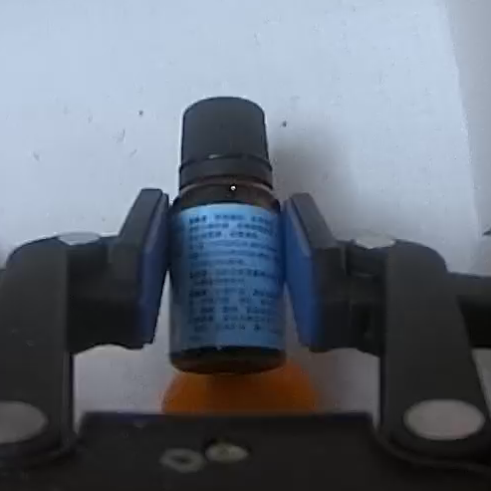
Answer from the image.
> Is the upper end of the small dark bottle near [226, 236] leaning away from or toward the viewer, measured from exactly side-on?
away
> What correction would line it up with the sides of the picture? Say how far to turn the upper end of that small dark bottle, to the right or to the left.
turn it 2 deg right
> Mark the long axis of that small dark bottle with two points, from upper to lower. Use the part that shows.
[221, 97] and [231, 373]
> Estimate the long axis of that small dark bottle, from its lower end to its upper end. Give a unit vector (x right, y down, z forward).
x=-0.05, y=-0.90, z=0.42
